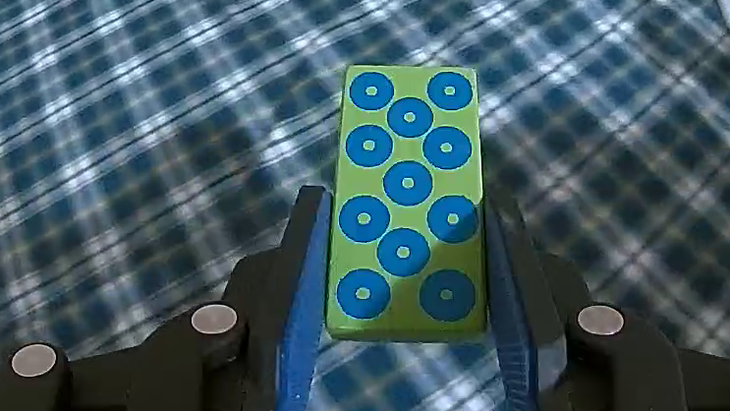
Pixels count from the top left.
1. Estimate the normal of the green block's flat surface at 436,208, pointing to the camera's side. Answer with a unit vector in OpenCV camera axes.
[-0.02, -0.34, -0.94]
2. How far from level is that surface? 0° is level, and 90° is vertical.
9°
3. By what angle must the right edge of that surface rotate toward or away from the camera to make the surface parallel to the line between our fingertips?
Turn it toward the camera by 1°
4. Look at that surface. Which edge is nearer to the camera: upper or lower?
Lower
